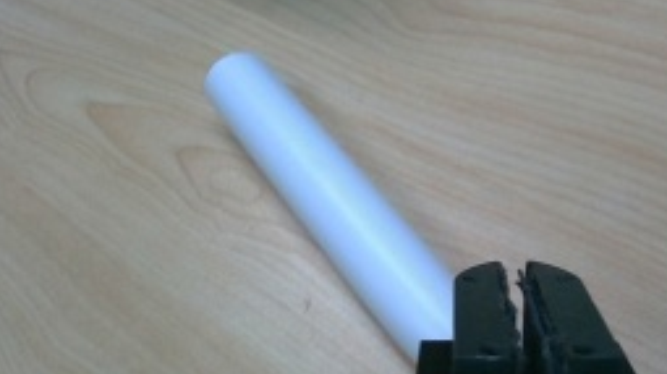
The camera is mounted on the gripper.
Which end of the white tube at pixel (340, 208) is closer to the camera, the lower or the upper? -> lower
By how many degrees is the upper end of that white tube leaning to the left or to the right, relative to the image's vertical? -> left by 39°
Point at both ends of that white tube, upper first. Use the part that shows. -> (220, 58) and (446, 340)
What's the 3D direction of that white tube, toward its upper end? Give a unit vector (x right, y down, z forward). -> (-0.50, -0.63, 0.60)
